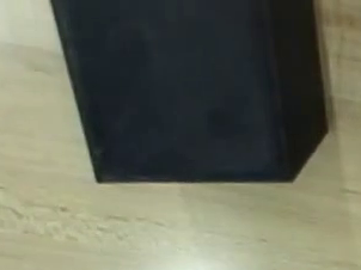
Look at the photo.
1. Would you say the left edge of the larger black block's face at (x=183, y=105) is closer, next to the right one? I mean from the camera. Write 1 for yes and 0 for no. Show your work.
Normal (right, down, forward): x=-0.28, y=0.29, z=-0.91
Result: 0
